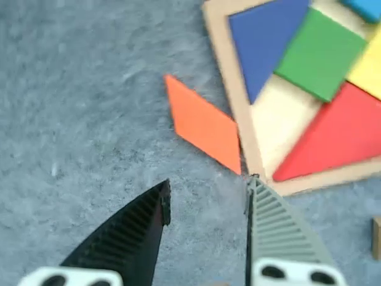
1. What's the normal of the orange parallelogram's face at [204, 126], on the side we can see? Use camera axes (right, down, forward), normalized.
x=0.03, y=0.32, z=-0.95
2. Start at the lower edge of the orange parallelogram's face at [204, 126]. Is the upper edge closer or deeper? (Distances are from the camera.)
Closer.
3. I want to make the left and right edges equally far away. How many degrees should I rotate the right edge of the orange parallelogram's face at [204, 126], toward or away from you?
Turn it toward me by 5°.
